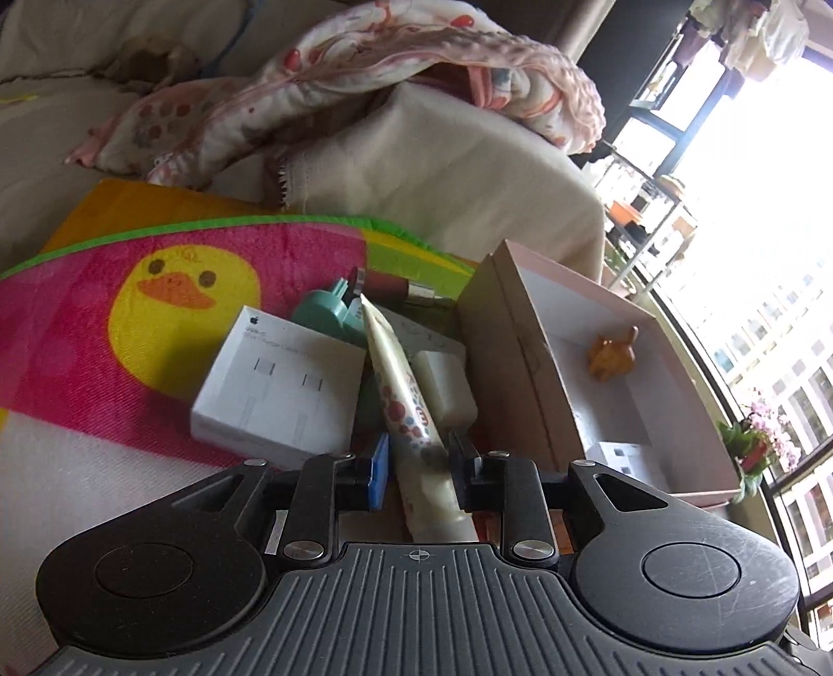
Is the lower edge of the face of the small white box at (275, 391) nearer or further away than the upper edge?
nearer
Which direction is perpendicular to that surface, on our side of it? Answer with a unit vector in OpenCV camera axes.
x=0.42, y=-0.64, z=-0.65
